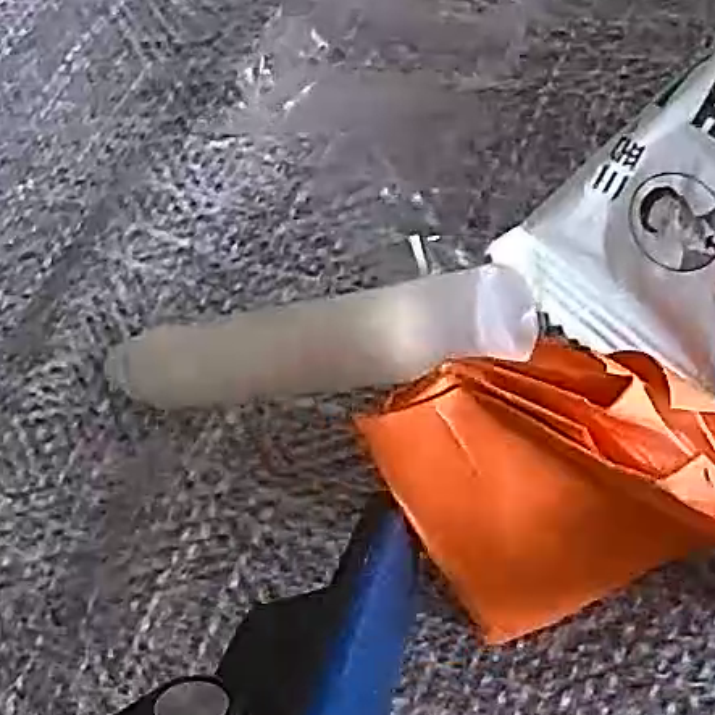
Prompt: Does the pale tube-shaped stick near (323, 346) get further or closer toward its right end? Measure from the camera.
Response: Closer

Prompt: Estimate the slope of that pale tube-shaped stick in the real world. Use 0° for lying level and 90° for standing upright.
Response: 17 degrees

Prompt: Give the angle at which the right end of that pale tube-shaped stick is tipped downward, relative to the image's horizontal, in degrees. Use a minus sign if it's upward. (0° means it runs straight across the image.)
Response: -11

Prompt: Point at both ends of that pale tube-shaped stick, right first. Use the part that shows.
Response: (536, 304) and (111, 386)

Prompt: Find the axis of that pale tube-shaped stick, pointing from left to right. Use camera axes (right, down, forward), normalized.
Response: [0.78, -0.14, -0.60]

